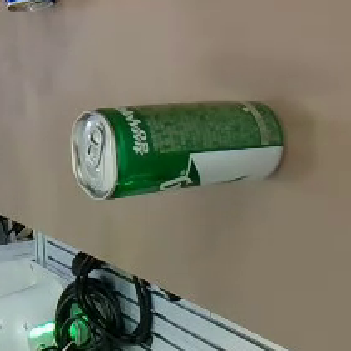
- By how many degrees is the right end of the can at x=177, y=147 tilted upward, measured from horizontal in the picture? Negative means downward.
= 4
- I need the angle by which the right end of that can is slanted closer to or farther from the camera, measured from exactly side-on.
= 34° farther.
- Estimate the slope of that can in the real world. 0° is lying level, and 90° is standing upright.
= 86°.
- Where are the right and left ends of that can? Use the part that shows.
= x=283, y=141 and x=71, y=157
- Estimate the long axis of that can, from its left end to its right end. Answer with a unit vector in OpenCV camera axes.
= [0.84, -0.09, 0.53]
